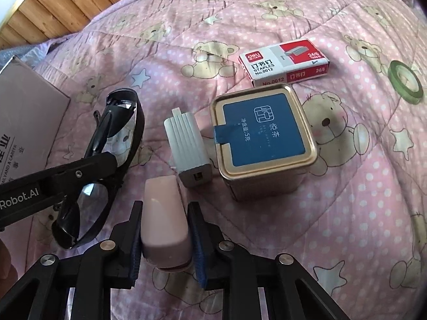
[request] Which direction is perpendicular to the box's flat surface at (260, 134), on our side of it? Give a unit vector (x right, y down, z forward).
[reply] x=-0.21, y=-0.35, z=-0.91
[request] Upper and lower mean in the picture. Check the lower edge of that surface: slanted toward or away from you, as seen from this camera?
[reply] toward
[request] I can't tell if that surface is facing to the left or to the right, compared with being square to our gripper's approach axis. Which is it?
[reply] left
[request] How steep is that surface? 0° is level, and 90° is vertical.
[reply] 2°
